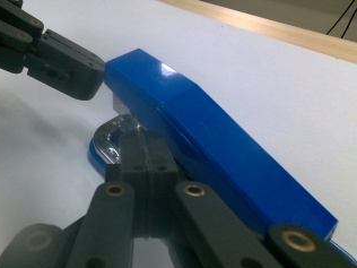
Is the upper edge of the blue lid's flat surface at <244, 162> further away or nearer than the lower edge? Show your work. Normal (right, down, forward): [0.26, -0.47, -0.85]
Result: Further away
